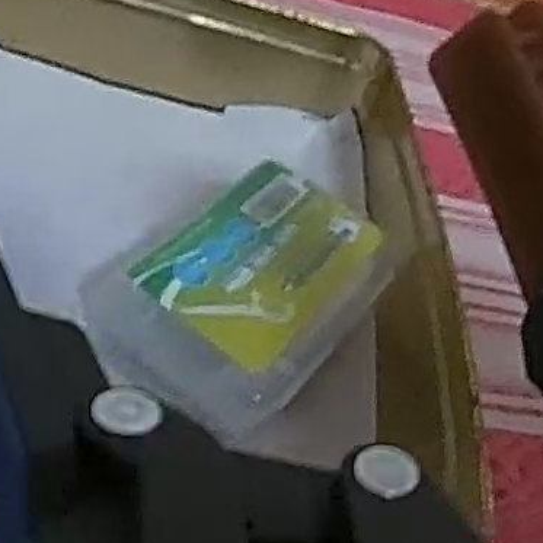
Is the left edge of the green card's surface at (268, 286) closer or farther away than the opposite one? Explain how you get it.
Normal (right, down, forward): (0.33, -0.67, -0.67)
Result: closer
